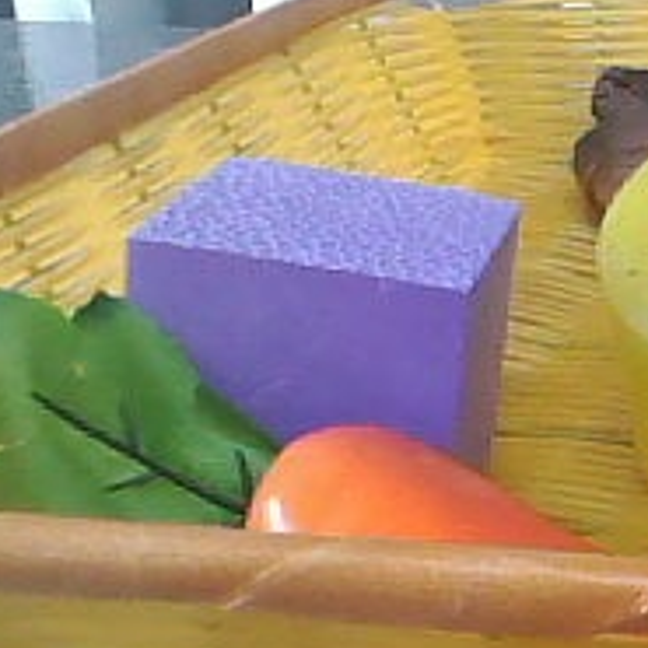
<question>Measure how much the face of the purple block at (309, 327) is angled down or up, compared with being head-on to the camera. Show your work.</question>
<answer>Normal (right, down, forward): x=-0.24, y=0.21, z=-0.95
Result: 13° down</answer>
